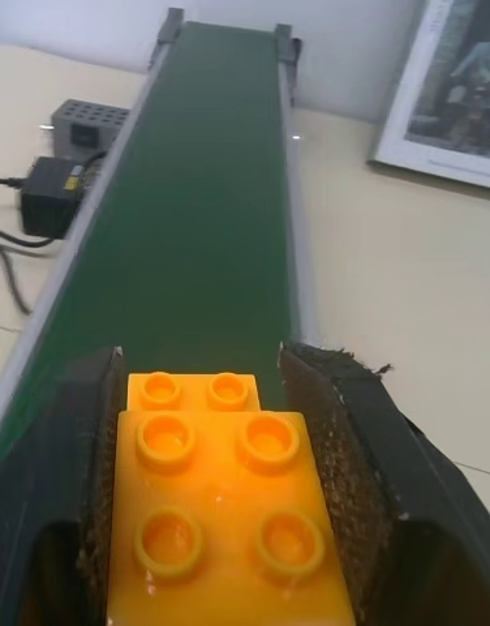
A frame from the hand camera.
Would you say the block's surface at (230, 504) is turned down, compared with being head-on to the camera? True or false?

false

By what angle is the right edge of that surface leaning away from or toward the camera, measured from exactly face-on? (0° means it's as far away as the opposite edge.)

away by 6°

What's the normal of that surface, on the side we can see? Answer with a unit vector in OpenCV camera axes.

(0.10, -0.72, -0.69)

